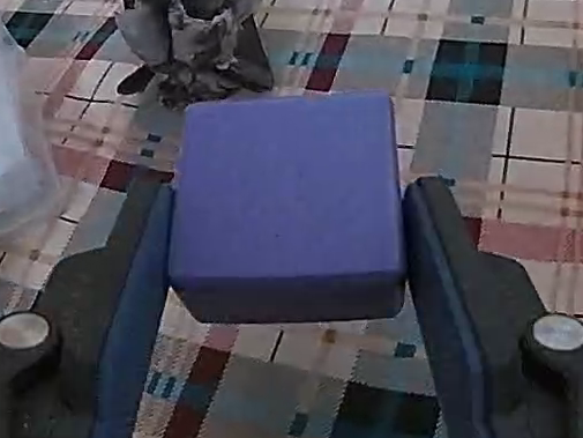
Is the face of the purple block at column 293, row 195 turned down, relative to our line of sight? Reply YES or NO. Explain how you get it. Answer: Normal (right, down, forward): x=-0.14, y=-0.48, z=-0.86
Result: NO
